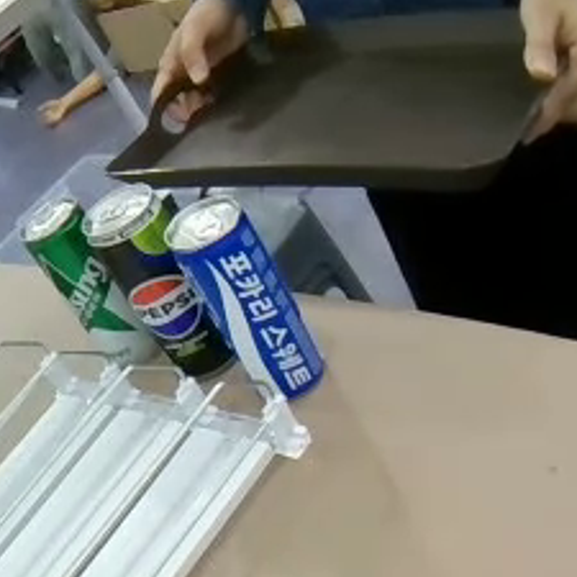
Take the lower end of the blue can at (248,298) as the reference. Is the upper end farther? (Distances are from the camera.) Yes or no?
No.
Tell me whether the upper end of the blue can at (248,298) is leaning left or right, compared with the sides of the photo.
Left.
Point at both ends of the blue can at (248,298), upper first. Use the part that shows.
(188,206) and (305,393)
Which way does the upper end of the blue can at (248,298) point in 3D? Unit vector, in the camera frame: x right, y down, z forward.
[-0.45, -0.77, -0.45]
